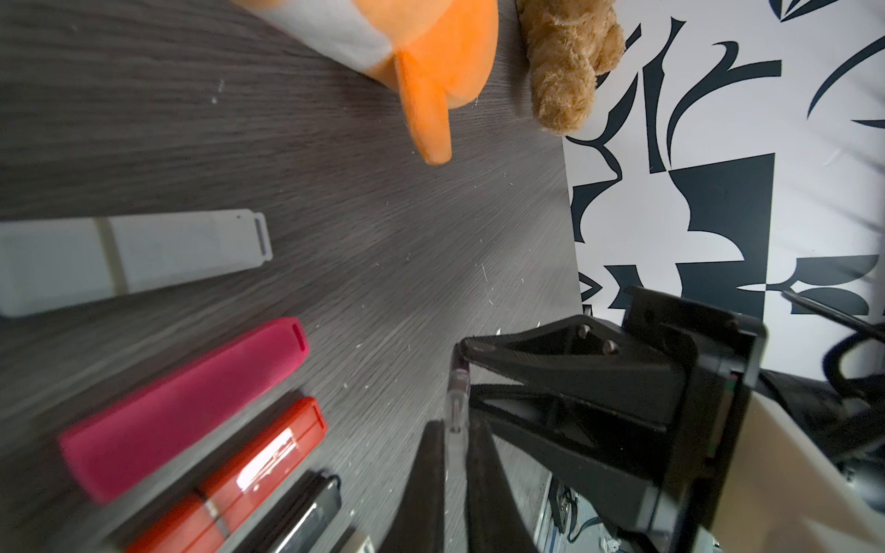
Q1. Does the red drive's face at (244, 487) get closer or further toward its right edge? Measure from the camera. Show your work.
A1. Normal (right, down, forward): [0.83, -0.04, -0.55]
Result: Further

